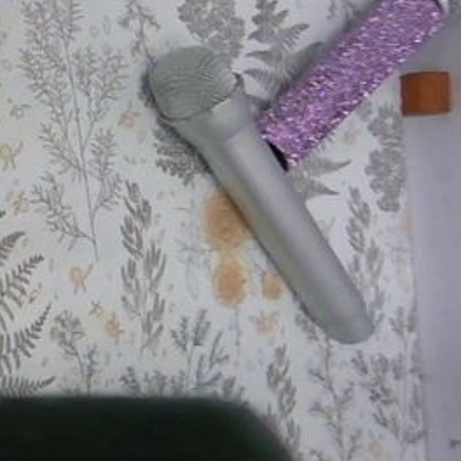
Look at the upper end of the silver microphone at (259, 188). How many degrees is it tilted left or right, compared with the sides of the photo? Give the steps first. Ends: upper (172, 51); lower (357, 343)
Result: left by 32 degrees
